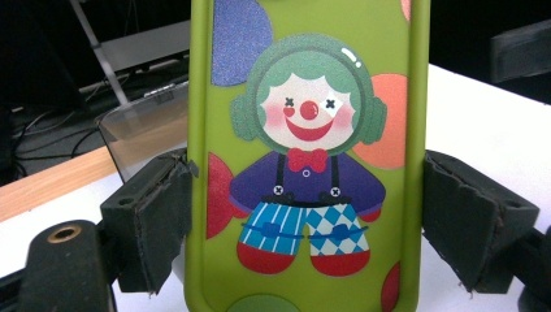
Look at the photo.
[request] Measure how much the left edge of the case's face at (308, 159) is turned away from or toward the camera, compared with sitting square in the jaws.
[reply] 1 degree away from the camera
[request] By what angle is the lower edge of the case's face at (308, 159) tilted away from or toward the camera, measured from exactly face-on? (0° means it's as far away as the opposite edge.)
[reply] 4 degrees away from the camera
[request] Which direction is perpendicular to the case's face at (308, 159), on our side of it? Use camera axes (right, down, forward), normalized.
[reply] [-0.02, 0.06, -1.00]
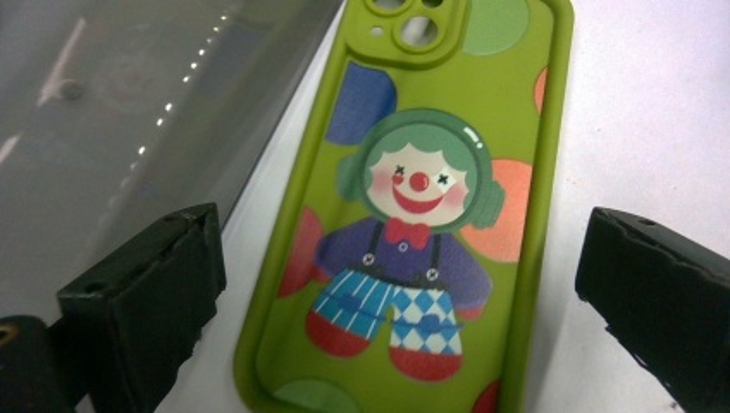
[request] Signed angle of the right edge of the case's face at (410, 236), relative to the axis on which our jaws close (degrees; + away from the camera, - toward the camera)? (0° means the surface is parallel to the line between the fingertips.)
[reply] -5
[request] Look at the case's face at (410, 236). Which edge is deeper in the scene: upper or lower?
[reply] the upper edge
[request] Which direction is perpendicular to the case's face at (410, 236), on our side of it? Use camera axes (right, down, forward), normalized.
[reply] [-0.09, -0.27, -0.96]
